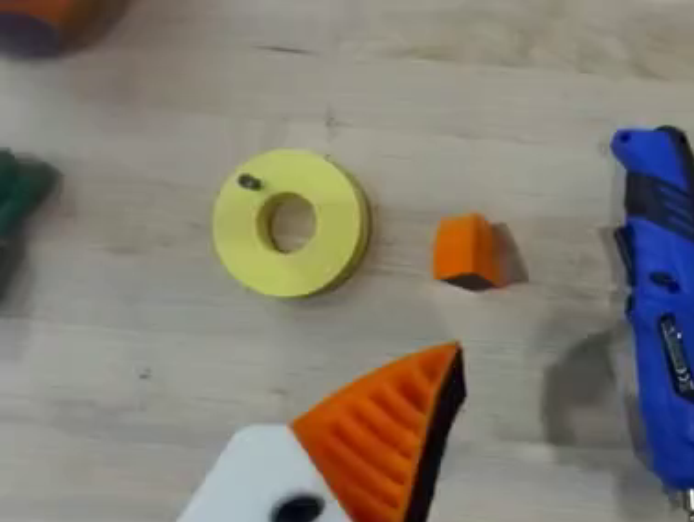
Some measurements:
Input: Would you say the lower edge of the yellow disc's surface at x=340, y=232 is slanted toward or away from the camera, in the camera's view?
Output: Toward
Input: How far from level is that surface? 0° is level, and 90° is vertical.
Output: 0°
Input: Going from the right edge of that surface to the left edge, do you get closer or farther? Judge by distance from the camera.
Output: Farther
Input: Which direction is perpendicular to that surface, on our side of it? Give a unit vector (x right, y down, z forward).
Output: x=-0.37, y=-0.11, z=-0.92
